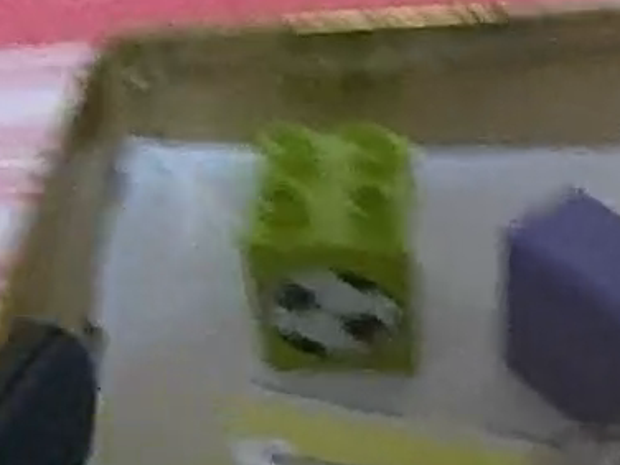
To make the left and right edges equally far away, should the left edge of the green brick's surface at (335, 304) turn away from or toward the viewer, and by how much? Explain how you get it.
Normal (right, down, forward): [-0.10, 0.67, -0.73]
Result: Turn it toward the viewer by 7°
